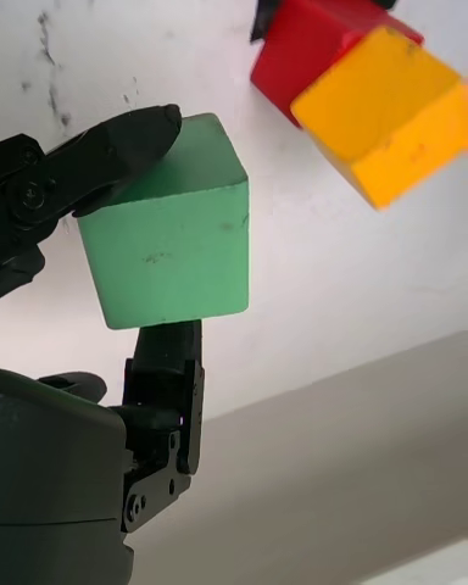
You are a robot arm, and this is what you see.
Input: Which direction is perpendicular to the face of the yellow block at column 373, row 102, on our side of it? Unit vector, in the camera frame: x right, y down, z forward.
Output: [-0.46, -0.26, -0.85]
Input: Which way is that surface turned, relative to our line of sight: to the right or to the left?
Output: To the left.
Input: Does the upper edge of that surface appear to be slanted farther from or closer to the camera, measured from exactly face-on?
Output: Farther from the camera.
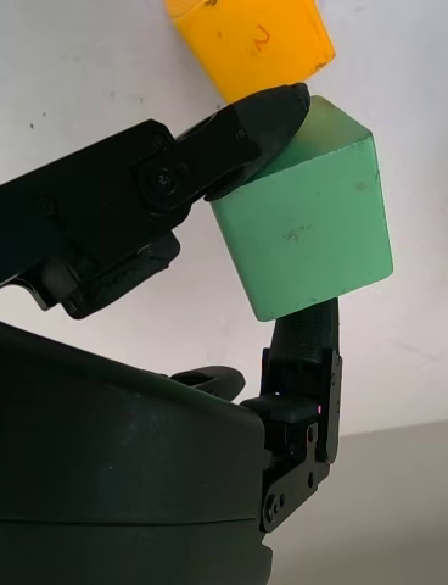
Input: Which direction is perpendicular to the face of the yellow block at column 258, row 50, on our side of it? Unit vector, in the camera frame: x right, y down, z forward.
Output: [0.22, 0.72, -0.66]
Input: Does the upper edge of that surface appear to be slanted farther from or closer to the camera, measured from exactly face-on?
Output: Closer to the camera.
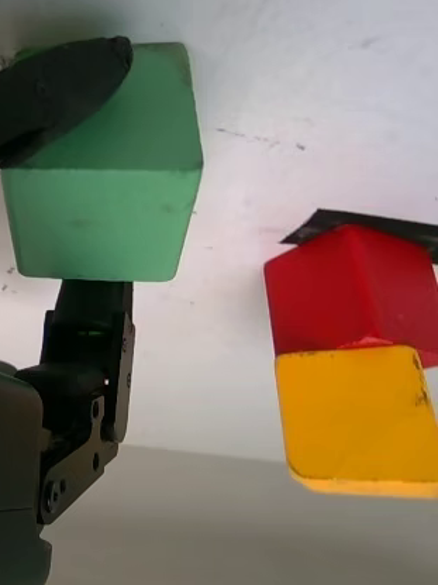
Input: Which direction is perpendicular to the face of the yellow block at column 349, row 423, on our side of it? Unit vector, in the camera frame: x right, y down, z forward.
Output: [-0.27, -0.38, -0.89]
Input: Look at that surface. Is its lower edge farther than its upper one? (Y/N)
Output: N
